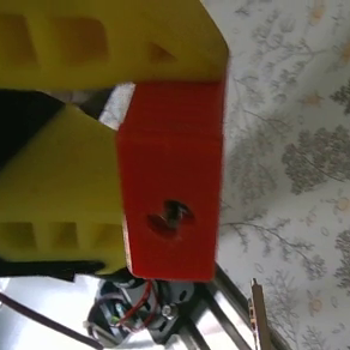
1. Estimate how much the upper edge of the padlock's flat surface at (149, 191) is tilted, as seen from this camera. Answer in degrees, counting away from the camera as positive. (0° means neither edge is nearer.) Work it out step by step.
Normal (right, down, forward): [-0.14, 0.56, -0.82]
Result: -36
